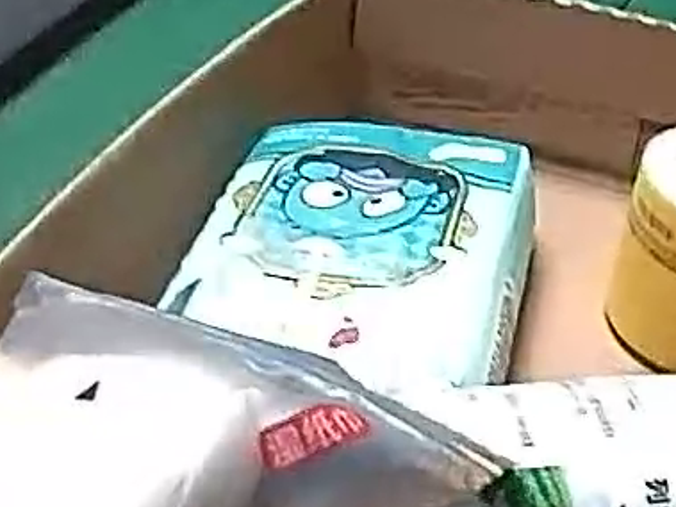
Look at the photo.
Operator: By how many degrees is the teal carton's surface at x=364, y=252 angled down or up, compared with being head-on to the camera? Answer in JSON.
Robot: {"direction": "up", "degrees": 53}
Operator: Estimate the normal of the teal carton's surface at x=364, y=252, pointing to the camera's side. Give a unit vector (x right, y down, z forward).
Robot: (0.02, -0.80, -0.60)
